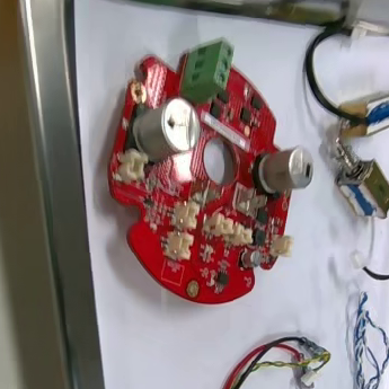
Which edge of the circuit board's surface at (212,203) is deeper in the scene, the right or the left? Right
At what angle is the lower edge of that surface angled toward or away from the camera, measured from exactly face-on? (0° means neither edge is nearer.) Away by 2 degrees
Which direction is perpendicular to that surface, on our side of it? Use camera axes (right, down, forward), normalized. x=0.68, y=0.00, z=-0.73
